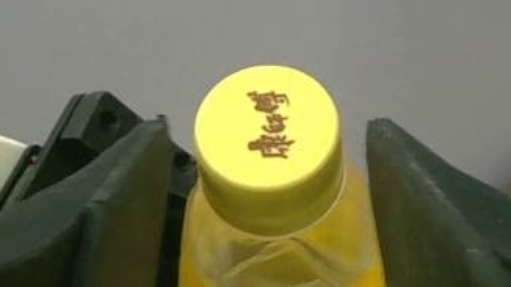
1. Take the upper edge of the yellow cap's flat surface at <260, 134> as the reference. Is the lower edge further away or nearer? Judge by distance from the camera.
Nearer
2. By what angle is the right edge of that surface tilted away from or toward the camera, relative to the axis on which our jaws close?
Toward the camera by 5°
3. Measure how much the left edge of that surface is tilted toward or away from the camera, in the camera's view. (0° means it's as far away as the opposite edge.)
Away from the camera by 6°
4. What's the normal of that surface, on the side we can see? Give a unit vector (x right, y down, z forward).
x=-0.10, y=-0.42, z=-0.90
